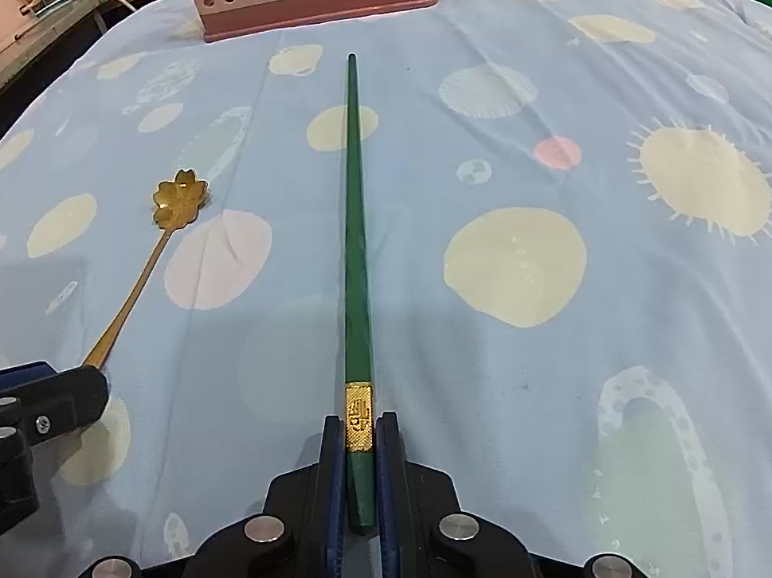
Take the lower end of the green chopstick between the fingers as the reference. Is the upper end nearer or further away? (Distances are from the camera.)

further away

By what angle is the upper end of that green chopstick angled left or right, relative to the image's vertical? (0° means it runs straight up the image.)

1° left

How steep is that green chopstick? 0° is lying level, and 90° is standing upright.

2°

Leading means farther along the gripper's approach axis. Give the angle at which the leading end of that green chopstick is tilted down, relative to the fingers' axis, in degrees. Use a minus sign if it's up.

-38

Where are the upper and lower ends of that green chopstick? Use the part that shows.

x=351, y=54 and x=362, y=534

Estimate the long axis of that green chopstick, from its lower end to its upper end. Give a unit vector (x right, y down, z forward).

[-0.06, -0.77, 0.64]

